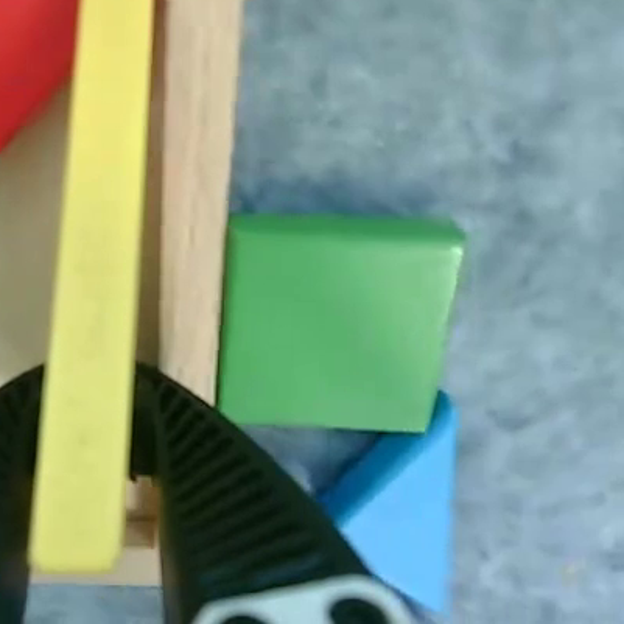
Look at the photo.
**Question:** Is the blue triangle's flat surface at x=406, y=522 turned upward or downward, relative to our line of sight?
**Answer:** down

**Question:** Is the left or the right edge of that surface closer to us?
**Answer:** left

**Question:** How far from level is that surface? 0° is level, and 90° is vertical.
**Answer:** 4 degrees

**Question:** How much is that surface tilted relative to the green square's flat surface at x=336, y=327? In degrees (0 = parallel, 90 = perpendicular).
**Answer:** 6 degrees

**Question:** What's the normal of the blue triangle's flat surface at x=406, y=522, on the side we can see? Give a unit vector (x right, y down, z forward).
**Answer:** x=0.23, y=0.40, z=-0.89

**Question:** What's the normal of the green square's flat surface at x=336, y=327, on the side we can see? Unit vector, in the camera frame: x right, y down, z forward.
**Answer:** x=0.14, y=0.47, z=-0.87

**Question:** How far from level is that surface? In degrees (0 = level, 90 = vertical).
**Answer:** 3 degrees

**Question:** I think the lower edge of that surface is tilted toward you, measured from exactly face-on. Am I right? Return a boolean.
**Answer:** false

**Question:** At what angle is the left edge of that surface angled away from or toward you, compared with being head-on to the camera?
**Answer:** 11 degrees toward

